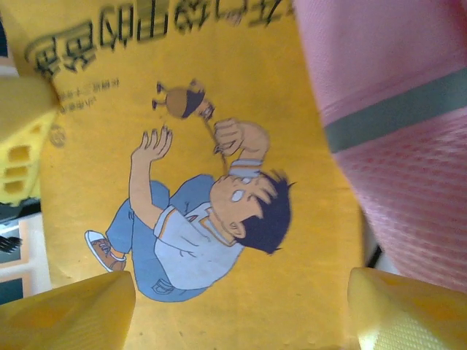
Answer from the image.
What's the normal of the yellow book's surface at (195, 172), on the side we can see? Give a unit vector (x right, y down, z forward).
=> (-0.07, 0.10, -0.99)
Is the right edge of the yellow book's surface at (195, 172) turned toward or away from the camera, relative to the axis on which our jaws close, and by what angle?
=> 4° toward the camera
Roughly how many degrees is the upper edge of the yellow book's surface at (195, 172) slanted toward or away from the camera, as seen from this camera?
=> 5° toward the camera
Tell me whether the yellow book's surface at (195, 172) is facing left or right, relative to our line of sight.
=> left
